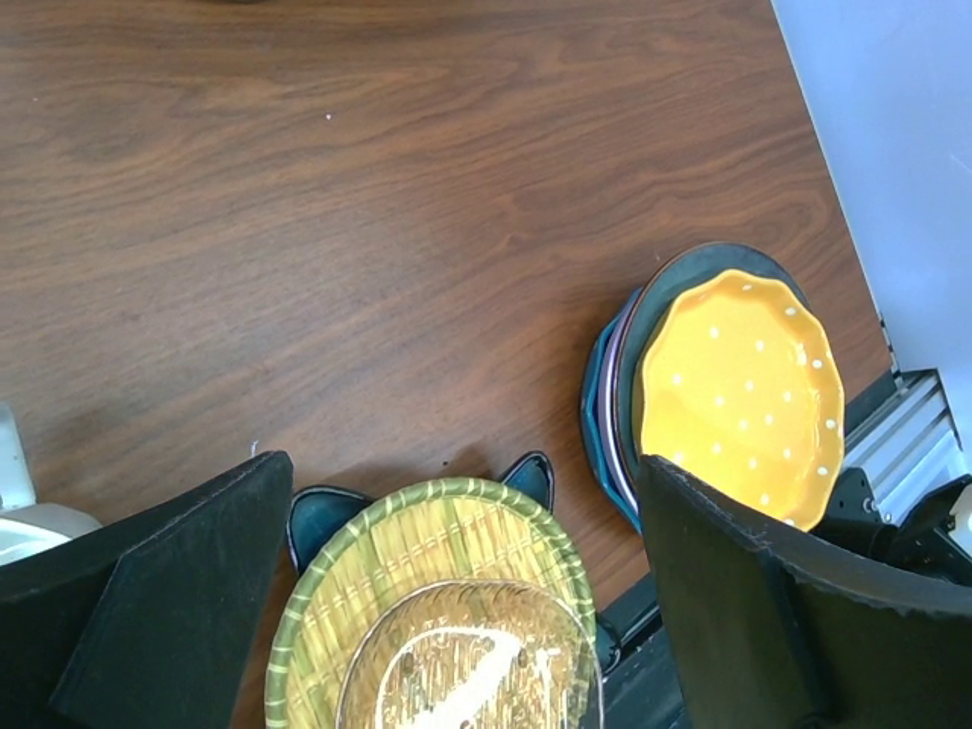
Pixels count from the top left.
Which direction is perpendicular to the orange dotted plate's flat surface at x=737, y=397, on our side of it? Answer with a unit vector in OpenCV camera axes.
(0.40, -0.06, -0.91)
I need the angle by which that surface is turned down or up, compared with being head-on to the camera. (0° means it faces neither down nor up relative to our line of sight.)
Up by 1 deg.
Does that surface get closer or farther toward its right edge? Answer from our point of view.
Farther.
